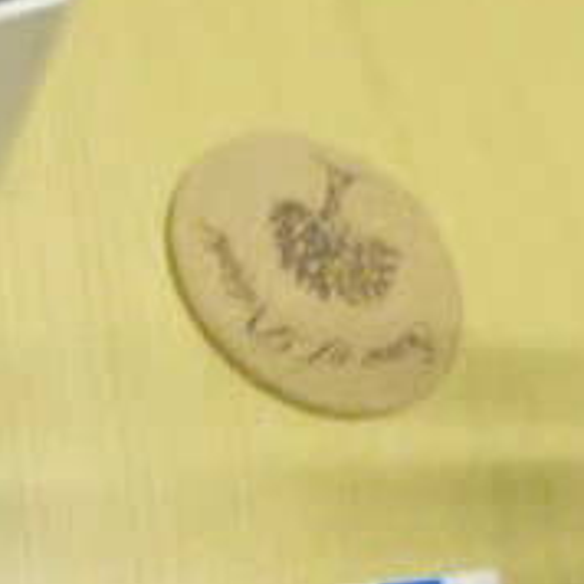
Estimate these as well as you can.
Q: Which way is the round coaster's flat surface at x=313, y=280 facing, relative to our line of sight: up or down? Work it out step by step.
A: Normal (right, down, forward): (0.48, -0.46, -0.75)
Result: up
